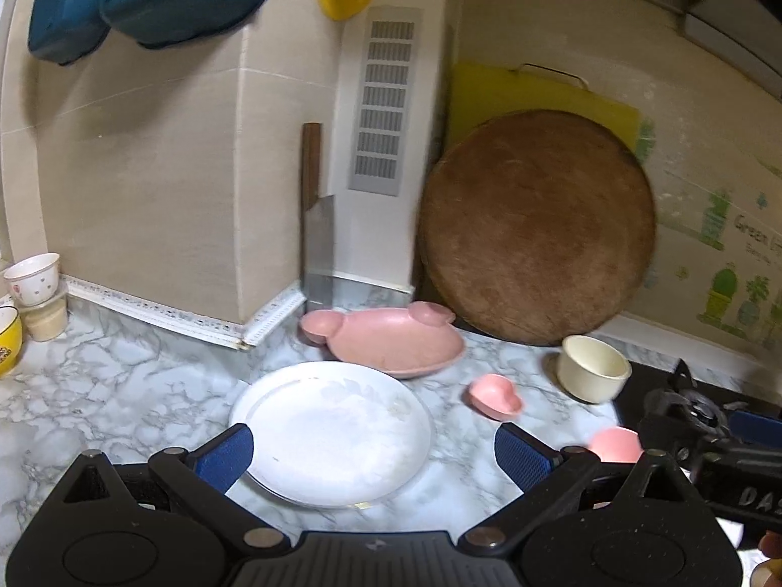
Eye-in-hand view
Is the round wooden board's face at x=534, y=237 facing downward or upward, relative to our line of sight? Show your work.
Normal (right, down, forward): x=-0.15, y=0.45, z=-0.88
Result: downward
